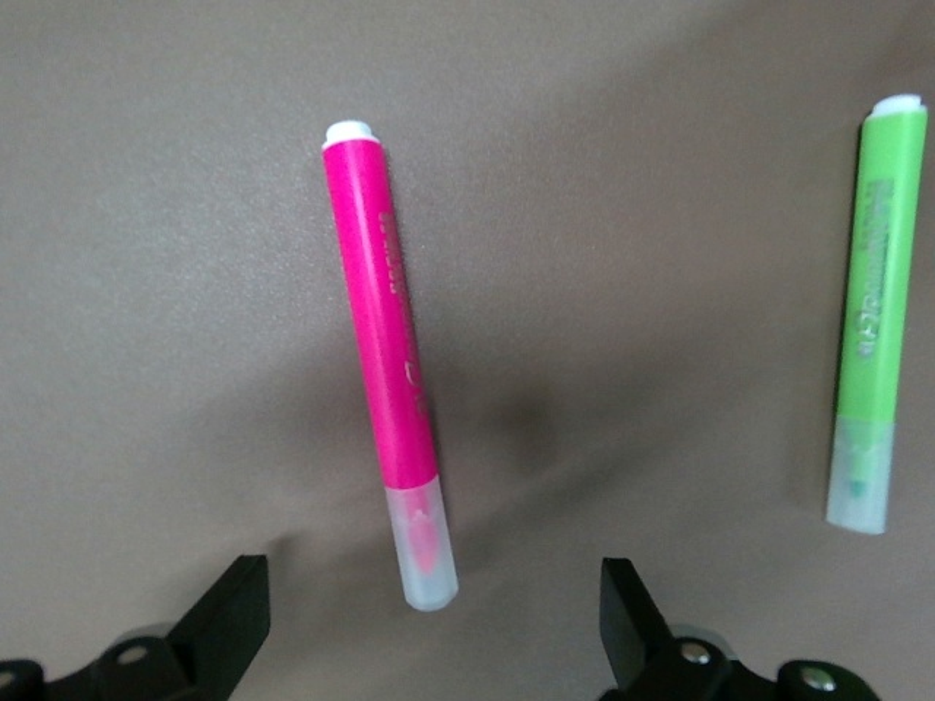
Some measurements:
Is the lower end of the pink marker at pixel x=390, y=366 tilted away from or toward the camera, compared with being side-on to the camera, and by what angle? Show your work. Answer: Ends: lower x=435, y=609; upper x=346, y=121
Axis, upper to lower (right, down, forward): x=0.15, y=0.98, z=0.15
Result: away by 10 degrees
